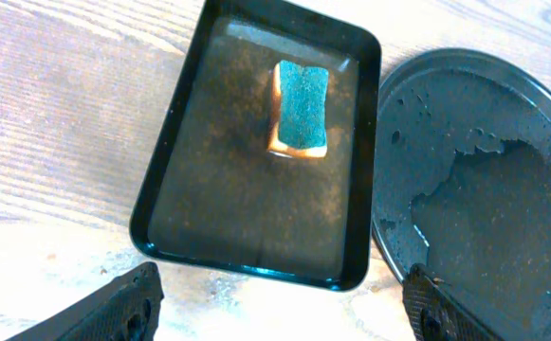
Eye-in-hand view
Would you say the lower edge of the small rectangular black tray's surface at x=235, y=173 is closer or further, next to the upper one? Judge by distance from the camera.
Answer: closer
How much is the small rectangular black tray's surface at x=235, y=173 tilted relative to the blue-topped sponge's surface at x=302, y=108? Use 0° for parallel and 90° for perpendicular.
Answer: 3°
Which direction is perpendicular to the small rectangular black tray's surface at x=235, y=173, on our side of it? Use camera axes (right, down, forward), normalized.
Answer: x=0.24, y=-0.30, z=-0.92
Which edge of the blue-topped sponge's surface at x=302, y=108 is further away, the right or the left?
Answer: the right edge
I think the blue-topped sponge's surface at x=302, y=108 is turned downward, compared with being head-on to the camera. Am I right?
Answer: no
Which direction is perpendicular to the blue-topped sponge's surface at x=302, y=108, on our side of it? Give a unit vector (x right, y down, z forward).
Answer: x=0.20, y=-0.27, z=-0.94
